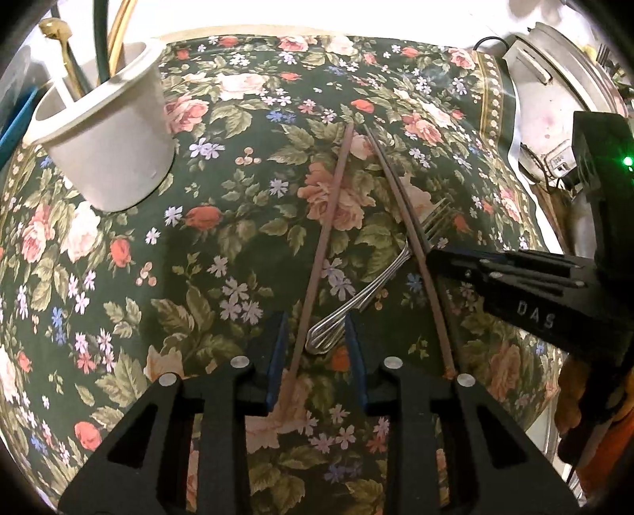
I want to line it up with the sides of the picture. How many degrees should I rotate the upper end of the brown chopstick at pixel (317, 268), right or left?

turn it 13 degrees left

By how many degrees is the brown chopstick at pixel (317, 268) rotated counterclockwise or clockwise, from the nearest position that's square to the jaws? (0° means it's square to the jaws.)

16 degrees clockwise

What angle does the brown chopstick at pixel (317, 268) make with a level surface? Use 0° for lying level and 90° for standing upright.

0 degrees

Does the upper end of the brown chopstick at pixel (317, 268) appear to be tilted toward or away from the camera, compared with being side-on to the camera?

away

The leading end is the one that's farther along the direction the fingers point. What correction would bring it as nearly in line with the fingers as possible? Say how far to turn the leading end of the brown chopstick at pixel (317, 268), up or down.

turn it 52 degrees down

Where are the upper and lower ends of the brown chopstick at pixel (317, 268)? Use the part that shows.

(350, 122) and (282, 413)

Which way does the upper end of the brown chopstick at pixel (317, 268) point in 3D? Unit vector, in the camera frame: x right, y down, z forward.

[0.21, -0.90, 0.38]

